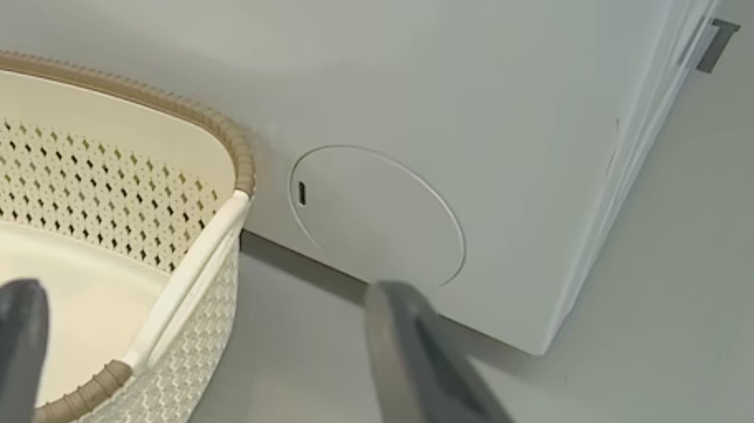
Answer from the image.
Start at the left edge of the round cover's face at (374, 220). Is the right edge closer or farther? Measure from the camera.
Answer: closer
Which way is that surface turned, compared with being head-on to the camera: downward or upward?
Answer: downward
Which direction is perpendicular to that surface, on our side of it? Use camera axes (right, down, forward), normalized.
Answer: [-0.44, 0.62, -0.65]
